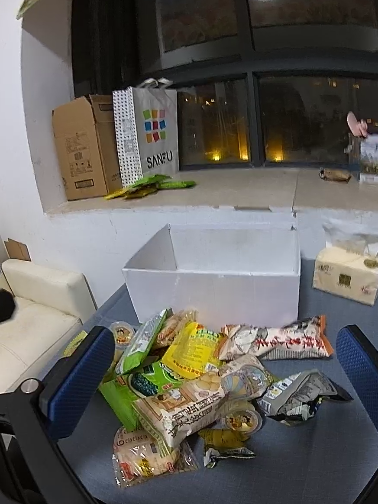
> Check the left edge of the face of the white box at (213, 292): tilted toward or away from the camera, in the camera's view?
away
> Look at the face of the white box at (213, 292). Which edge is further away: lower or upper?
lower
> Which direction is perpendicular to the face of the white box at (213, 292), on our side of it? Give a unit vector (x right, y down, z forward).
x=-0.29, y=0.47, z=-0.83
